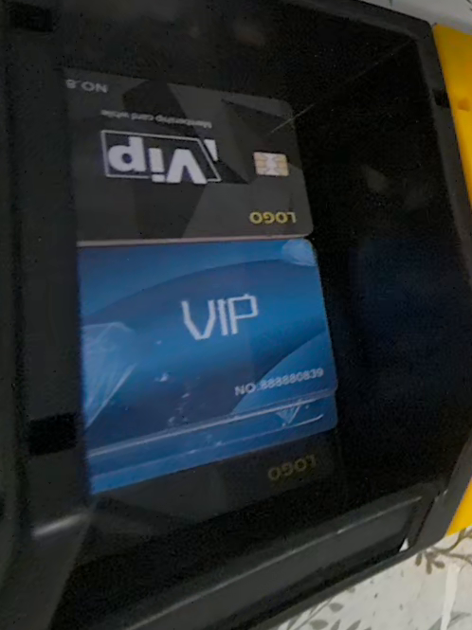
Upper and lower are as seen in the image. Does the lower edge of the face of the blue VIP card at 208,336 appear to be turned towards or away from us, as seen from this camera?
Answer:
towards
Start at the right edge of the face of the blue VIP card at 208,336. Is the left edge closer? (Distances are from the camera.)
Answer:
yes
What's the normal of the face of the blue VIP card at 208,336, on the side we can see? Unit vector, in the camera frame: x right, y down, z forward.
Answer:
(0.44, -0.24, -0.87)
